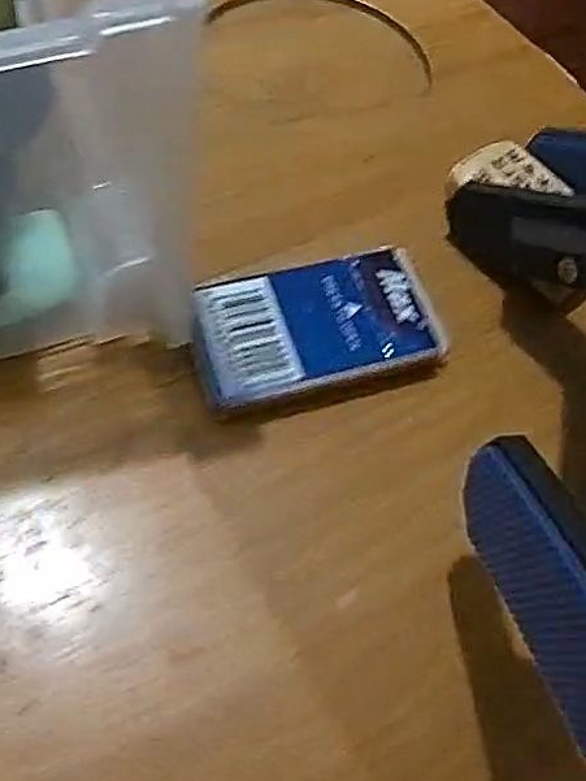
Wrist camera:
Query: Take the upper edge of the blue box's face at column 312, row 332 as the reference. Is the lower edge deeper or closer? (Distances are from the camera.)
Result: Closer
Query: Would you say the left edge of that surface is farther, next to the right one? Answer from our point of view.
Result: No
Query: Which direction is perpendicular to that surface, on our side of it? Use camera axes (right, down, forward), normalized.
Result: [0.14, -0.44, -0.89]
